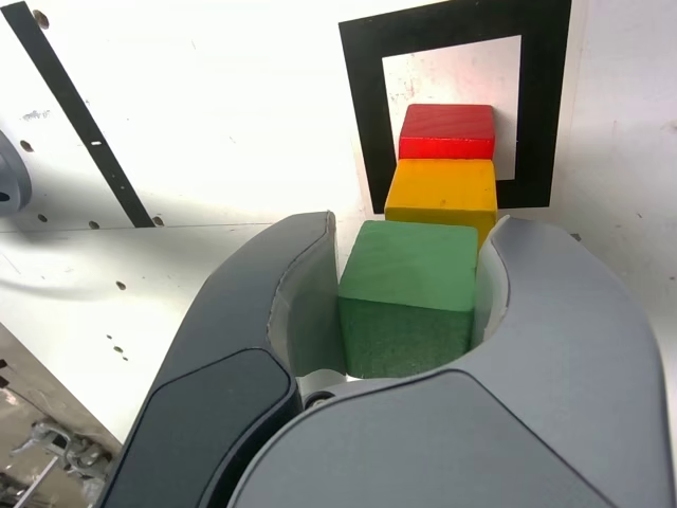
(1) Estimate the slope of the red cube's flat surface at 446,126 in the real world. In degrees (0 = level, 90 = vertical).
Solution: 89 deg
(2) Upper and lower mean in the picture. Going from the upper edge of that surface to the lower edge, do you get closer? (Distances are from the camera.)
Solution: yes
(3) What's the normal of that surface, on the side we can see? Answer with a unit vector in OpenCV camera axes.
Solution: [-0.09, -0.77, -0.63]
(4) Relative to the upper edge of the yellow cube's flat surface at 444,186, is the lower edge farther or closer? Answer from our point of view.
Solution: closer
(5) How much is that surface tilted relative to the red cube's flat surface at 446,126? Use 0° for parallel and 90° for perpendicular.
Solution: 2 deg
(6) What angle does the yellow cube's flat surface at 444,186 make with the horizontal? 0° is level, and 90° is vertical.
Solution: 87 deg
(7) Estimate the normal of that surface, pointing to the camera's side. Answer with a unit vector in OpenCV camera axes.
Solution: [-0.12, -0.75, -0.65]
